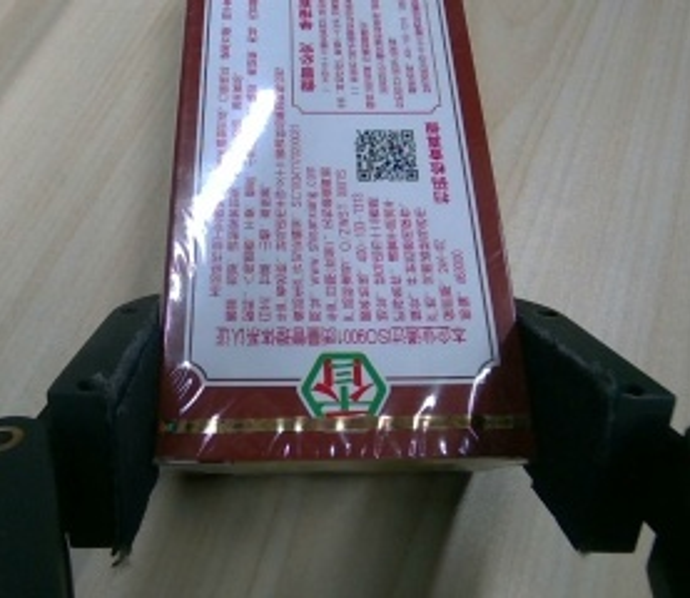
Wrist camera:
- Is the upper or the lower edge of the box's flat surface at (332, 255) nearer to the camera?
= The lower edge
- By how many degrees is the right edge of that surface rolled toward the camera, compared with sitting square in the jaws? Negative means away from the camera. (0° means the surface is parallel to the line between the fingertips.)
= -1
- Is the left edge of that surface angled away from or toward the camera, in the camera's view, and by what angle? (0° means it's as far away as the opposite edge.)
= Toward the camera by 6°
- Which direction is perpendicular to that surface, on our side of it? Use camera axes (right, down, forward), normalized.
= x=0.12, y=-0.34, z=-0.93
